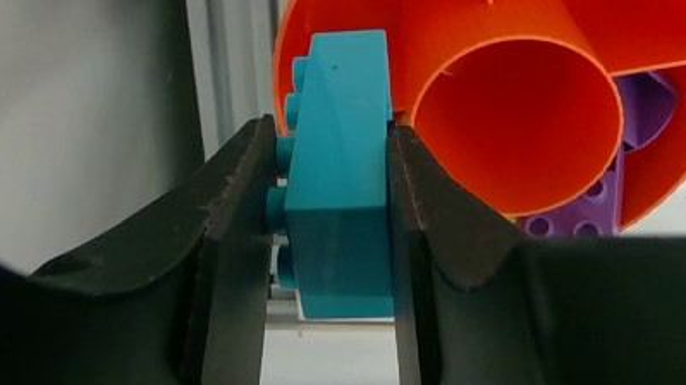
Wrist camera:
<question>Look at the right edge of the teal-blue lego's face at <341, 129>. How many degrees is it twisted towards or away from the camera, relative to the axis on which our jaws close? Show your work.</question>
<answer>Normal (right, down, forward): [-0.07, -0.74, -0.67]
Line between the fingertips: [1.00, -0.01, -0.03]
Result: 3 degrees towards the camera</answer>
